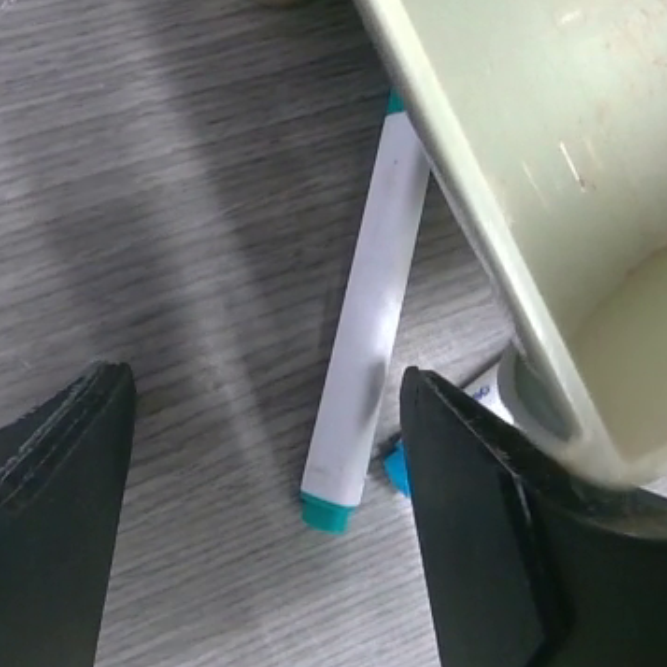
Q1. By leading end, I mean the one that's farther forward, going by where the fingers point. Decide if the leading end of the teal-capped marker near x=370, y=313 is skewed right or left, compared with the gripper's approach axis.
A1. Right.

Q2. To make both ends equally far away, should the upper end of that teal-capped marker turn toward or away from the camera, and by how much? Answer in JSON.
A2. {"turn": "toward", "degrees": 6}

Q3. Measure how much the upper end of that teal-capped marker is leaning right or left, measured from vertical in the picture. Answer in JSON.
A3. {"direction": "right", "degrees": 12}

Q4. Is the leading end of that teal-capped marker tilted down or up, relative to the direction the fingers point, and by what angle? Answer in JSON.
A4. {"direction": "up", "degrees": 34}

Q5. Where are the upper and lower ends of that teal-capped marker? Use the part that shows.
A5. x=417, y=96 and x=322, y=530

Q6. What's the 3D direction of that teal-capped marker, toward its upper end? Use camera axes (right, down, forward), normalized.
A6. x=0.22, y=-0.97, z=0.07

